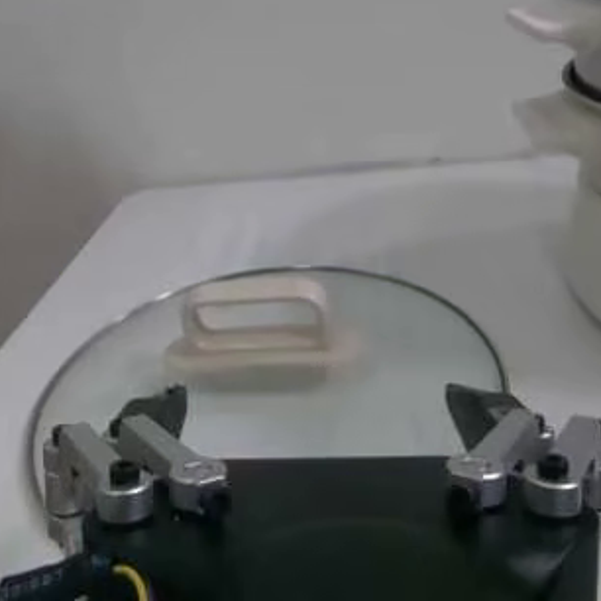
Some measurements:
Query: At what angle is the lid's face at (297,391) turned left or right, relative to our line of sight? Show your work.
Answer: Normal (right, down, forward): [-0.11, -0.85, -0.51]
Result: left by 10°
